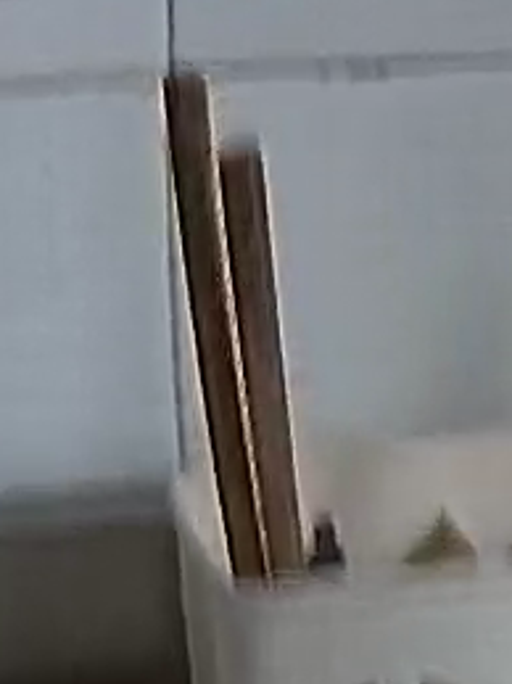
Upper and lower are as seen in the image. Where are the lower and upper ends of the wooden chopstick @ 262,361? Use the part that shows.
291,578 and 238,143

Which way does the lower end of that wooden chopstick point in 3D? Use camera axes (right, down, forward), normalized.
(0.10, 0.79, 0.61)

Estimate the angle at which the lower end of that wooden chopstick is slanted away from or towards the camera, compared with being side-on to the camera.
away from the camera by 39 deg

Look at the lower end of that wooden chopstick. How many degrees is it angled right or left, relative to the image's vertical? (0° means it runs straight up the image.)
right by 7 deg

